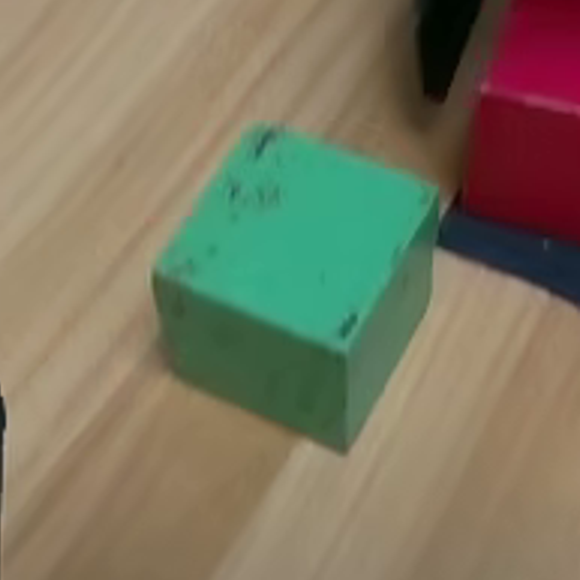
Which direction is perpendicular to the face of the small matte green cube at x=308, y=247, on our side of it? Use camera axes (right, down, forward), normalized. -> [-0.01, -0.52, -0.85]
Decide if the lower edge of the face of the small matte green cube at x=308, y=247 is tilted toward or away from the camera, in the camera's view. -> toward the camera
